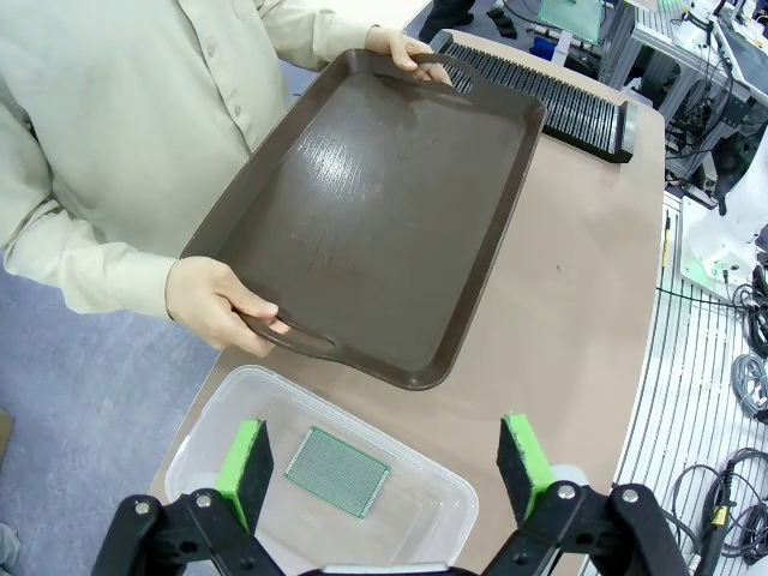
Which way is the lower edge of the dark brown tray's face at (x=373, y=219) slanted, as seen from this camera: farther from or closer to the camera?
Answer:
Closer
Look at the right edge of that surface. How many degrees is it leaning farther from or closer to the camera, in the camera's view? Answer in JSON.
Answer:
{"direction": "closer", "degrees": 6}
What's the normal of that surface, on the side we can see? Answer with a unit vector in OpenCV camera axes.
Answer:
[-0.07, -0.39, -0.92]
